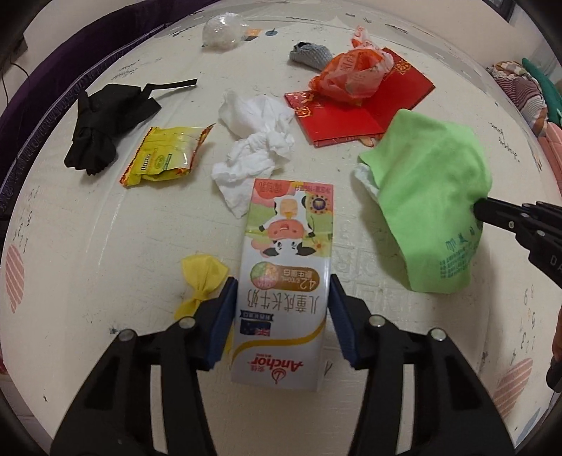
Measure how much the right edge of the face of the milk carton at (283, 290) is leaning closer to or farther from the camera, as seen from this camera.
closer to the camera by 2 degrees
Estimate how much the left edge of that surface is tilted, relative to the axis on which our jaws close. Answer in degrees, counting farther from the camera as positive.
3
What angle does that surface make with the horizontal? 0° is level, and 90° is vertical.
4 degrees
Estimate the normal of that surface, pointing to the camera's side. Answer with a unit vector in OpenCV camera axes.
x=-0.05, y=-0.31, z=-0.95
